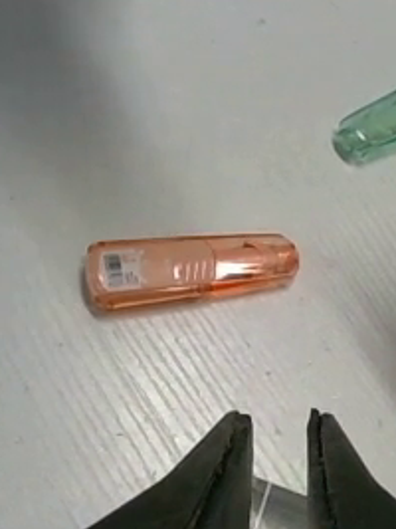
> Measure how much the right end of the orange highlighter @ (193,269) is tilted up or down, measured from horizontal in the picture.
7° up
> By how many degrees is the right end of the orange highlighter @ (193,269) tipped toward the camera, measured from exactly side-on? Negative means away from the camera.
-15
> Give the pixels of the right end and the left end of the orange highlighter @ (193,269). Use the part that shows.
(298,257) and (85,281)
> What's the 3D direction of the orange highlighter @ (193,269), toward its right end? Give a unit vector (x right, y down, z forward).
[0.96, -0.12, 0.26]
